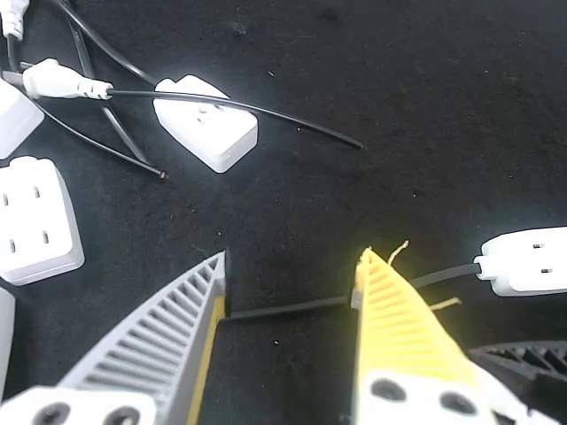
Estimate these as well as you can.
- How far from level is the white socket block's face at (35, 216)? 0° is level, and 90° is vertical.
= 3 degrees
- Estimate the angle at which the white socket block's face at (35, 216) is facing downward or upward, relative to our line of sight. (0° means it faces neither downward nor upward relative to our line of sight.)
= 26 degrees upward
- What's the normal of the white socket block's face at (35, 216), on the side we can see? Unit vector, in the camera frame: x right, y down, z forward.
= x=0.19, y=-0.42, z=-0.89
